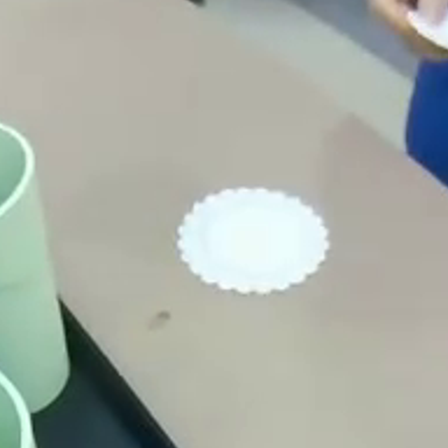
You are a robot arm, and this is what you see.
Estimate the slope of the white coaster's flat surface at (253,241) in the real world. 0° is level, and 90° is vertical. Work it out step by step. Normal (right, down, forward): (-0.02, -0.72, -0.70)
Up: (-0.01, -0.72, -0.70)
Result: 1 degree.
